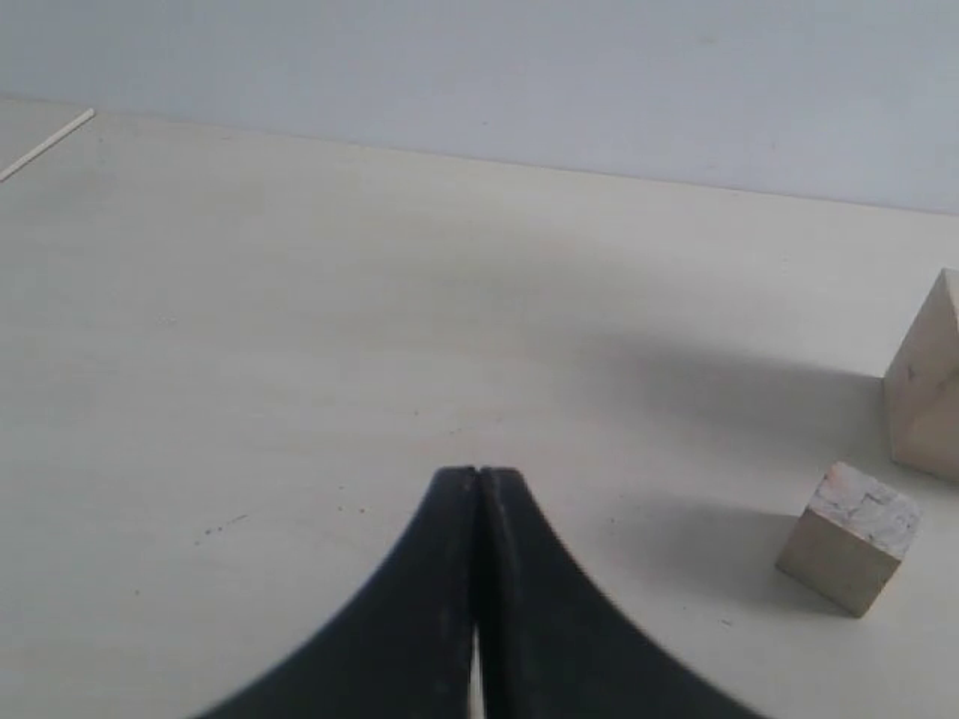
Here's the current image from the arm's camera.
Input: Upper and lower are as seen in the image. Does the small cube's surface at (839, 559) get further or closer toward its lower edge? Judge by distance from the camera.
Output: further
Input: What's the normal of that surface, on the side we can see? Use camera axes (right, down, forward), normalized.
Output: x=-0.63, y=0.43, z=-0.64
